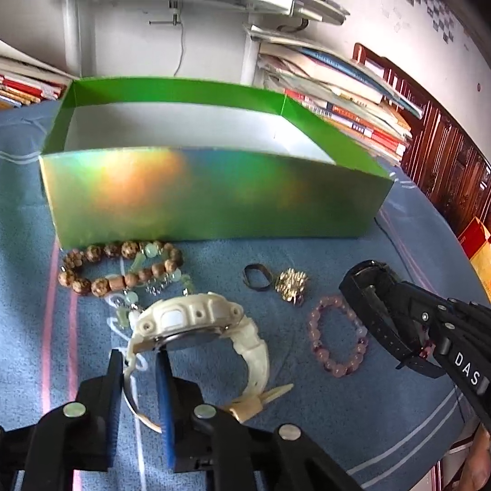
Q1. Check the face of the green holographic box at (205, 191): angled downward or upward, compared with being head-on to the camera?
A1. Down.

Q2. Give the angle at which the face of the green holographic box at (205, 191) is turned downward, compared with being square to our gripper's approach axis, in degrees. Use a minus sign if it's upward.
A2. 40

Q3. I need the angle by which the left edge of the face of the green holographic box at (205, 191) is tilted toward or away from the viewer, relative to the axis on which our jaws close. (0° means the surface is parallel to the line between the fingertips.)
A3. 7 deg toward.

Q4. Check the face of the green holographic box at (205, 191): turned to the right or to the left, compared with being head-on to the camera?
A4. Right.

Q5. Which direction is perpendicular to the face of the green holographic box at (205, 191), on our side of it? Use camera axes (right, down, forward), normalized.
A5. [0.35, 0.73, -0.59]

